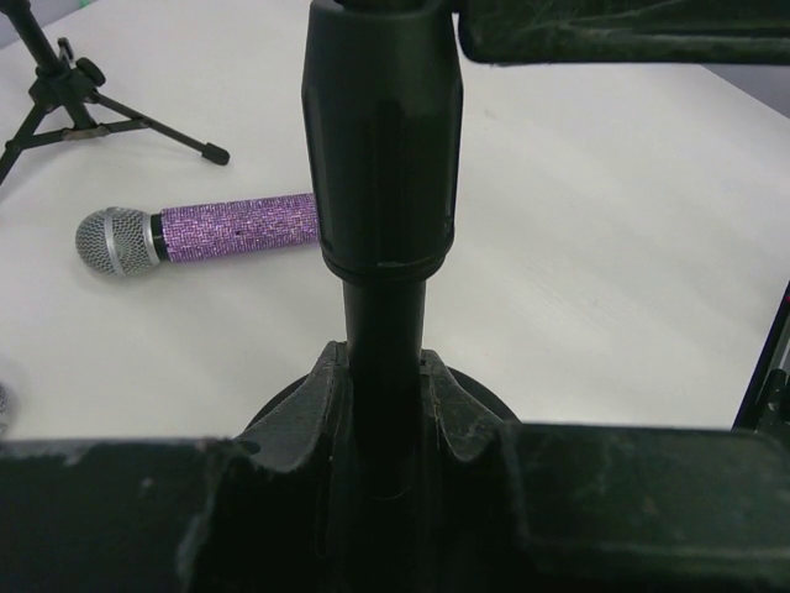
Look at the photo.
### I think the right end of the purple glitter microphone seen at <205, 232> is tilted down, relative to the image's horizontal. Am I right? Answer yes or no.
No

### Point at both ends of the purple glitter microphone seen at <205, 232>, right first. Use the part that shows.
<317, 216> and <77, 251>

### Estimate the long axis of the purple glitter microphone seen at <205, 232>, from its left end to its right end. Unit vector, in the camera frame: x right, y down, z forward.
[0.93, -0.19, 0.32]

